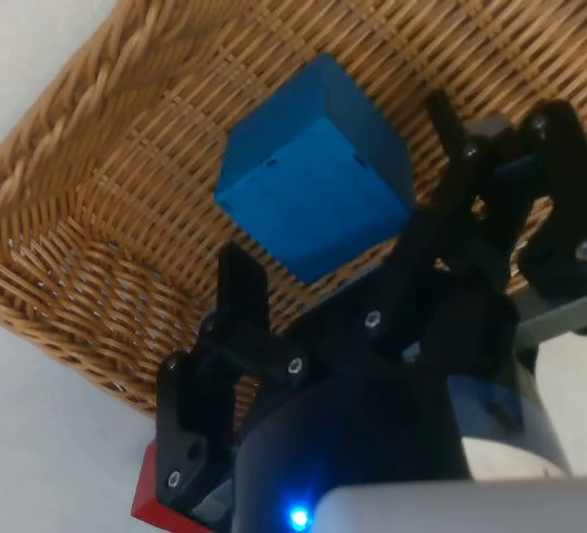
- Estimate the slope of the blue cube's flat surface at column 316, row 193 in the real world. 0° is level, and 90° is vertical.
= 2°.
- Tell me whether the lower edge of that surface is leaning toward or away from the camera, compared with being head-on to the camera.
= Away.
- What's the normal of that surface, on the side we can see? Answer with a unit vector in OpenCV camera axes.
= (-0.06, 0.65, -0.75)
